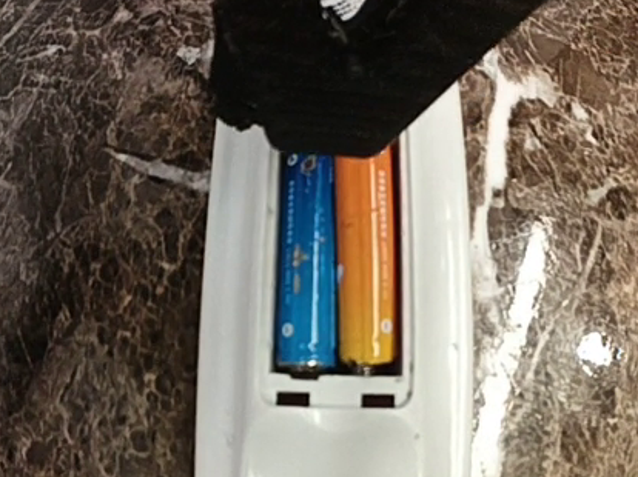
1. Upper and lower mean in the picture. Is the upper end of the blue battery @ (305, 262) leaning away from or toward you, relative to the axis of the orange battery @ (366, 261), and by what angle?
Away by 2 degrees
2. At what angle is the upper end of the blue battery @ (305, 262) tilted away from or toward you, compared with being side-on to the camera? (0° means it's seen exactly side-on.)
Away by 15 degrees
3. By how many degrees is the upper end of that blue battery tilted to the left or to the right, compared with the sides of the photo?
0 degrees
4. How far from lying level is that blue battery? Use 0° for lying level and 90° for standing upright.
0 degrees
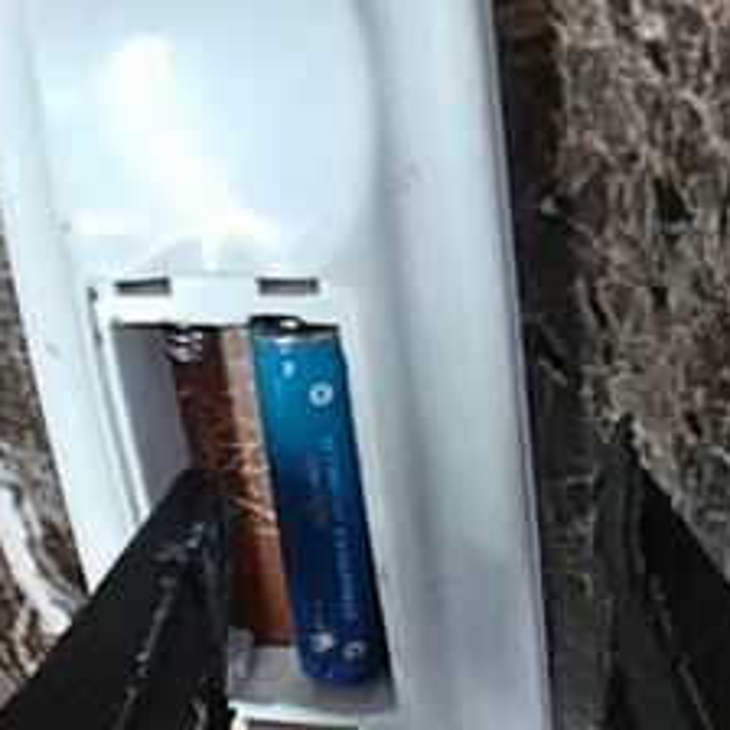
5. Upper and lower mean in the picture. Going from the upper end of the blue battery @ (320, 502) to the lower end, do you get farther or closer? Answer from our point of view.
Farther
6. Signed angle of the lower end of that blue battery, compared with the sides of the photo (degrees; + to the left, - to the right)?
-9
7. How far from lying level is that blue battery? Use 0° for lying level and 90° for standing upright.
0 degrees
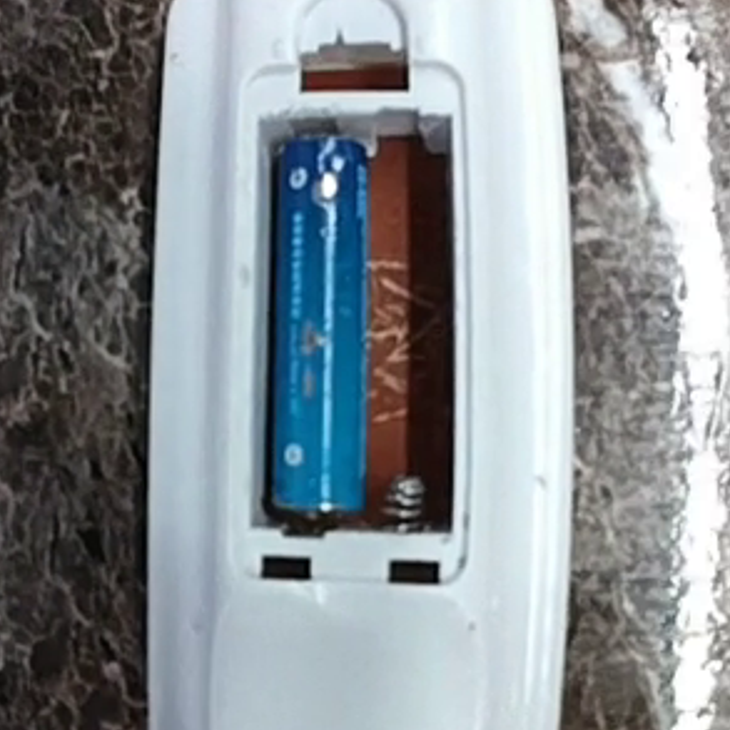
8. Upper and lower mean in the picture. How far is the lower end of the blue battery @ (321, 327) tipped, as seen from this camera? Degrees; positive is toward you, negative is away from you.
7
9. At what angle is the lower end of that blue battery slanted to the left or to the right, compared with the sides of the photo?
Left by 1 degree
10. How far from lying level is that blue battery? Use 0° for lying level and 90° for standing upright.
1 degree
